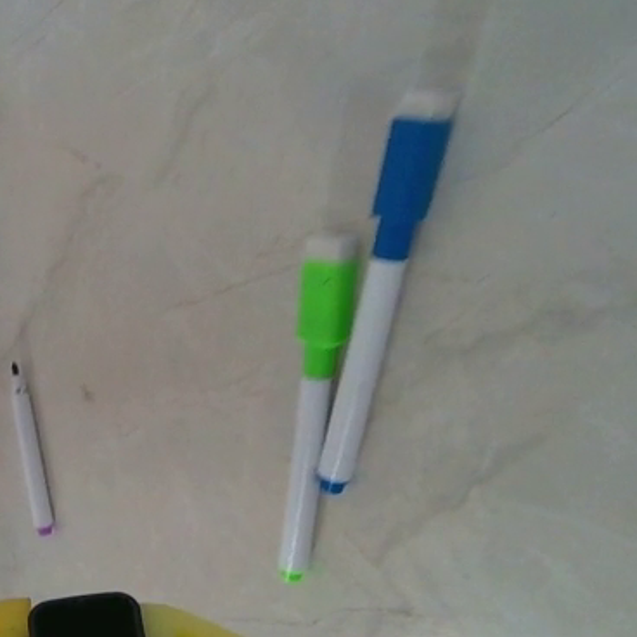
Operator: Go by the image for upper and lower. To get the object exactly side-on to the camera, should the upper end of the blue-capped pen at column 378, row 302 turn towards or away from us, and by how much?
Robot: Turn it 18° away from us.
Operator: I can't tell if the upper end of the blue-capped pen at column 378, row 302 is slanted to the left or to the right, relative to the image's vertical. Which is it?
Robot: To the right.
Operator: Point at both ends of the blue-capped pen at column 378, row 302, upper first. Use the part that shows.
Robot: column 428, row 90 and column 332, row 493
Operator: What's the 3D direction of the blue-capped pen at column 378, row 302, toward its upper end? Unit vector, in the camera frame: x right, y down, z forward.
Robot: x=0.16, y=-0.93, z=-0.32
